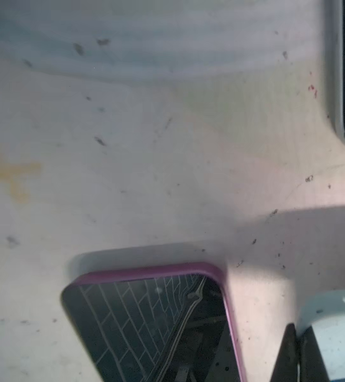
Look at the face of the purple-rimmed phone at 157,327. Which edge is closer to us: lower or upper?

upper

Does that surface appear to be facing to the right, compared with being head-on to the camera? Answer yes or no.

no

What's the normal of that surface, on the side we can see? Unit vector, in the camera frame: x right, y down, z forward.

(-0.38, 0.28, -0.88)

